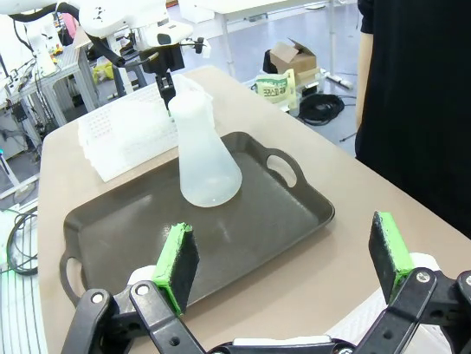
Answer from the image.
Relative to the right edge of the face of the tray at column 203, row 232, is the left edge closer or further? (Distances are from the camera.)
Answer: further
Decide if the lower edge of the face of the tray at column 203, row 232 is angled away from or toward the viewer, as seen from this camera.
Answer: toward
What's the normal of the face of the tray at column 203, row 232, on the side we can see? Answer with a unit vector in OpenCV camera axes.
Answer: x=-0.19, y=-0.73, z=-0.66
